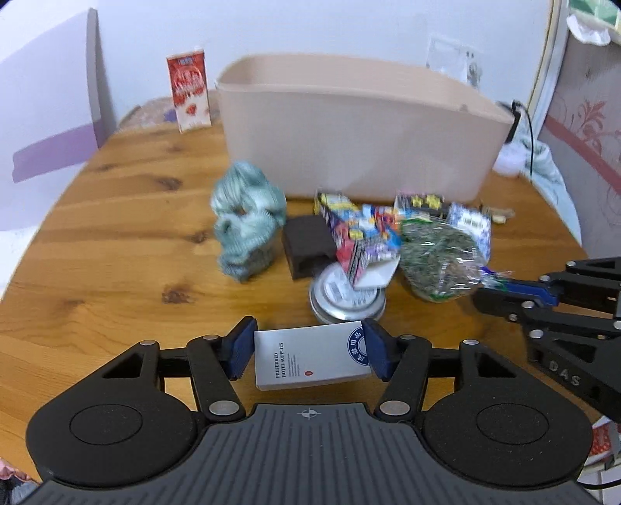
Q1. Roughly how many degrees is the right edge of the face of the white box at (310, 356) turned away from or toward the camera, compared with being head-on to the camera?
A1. 0 degrees

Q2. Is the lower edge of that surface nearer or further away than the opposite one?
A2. nearer

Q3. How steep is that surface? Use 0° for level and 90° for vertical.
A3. 12 degrees

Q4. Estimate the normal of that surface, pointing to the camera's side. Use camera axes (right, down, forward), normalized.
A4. x=0.00, y=-0.52, z=-0.86

